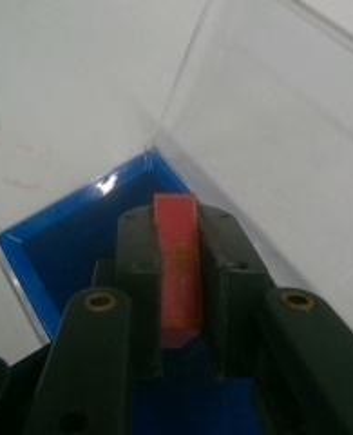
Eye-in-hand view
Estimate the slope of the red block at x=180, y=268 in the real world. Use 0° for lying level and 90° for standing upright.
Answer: 0°
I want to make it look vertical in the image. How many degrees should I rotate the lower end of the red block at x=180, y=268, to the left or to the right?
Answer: turn it 4° left
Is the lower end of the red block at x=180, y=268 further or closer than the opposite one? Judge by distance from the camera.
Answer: closer
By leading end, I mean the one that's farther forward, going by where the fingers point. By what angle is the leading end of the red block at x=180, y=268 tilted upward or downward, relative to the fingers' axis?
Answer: 43° up
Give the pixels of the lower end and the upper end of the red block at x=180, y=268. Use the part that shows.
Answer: x=185, y=347 and x=175, y=193
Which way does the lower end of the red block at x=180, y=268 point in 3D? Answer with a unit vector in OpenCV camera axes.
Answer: [0.06, 0.88, -0.48]
